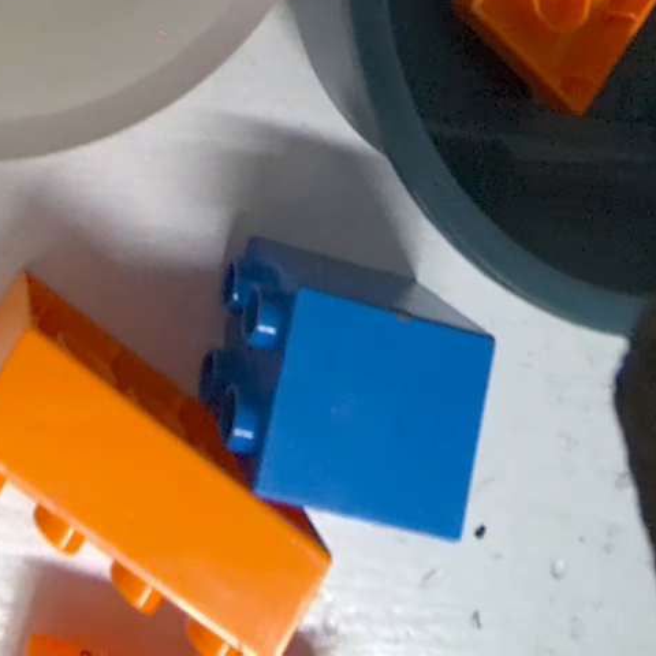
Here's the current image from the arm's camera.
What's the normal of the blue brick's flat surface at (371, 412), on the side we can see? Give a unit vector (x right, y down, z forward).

[0.33, 0.29, -0.90]

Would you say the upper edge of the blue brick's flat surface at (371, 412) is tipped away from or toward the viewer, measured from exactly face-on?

Toward

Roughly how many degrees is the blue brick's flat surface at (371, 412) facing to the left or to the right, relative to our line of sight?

23° right

